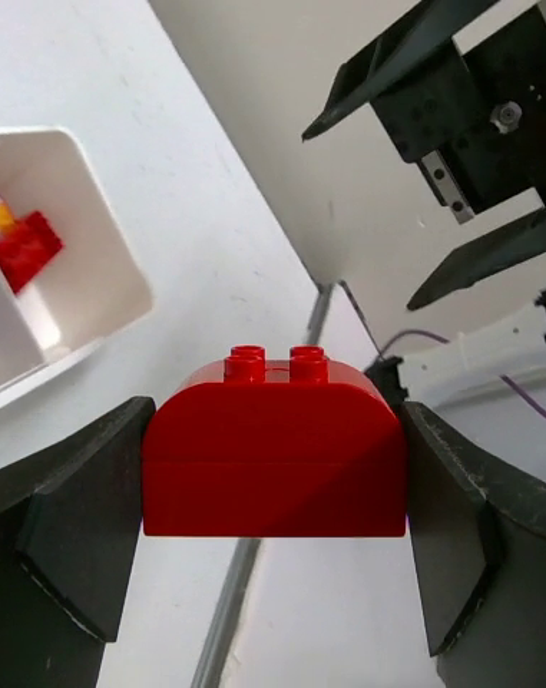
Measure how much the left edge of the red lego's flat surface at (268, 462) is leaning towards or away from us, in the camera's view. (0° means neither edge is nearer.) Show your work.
Normal (right, down, forward): [-0.04, 0.14, -0.99]
Result: away by 3°
